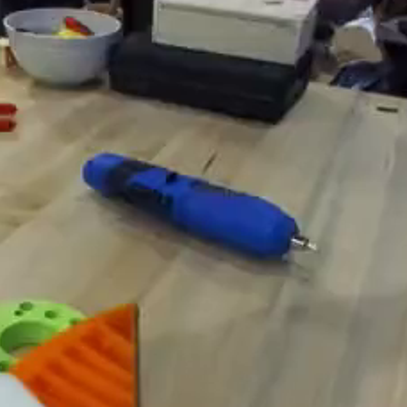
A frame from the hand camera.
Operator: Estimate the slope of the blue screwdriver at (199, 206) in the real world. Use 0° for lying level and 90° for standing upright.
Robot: 1°
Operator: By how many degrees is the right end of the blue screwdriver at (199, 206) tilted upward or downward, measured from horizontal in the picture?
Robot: 20° downward
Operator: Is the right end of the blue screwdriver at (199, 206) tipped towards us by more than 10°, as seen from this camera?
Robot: Yes
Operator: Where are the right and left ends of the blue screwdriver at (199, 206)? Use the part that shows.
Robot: (315, 248) and (85, 164)
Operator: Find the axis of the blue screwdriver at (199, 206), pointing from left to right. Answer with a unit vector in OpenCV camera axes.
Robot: x=0.84, y=0.31, z=-0.45
